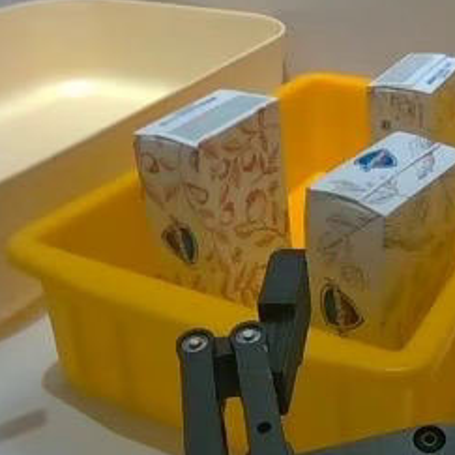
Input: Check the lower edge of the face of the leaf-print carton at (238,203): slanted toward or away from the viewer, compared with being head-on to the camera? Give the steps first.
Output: Normal (right, down, forward): (0.79, 0.20, -0.58)
Result: away
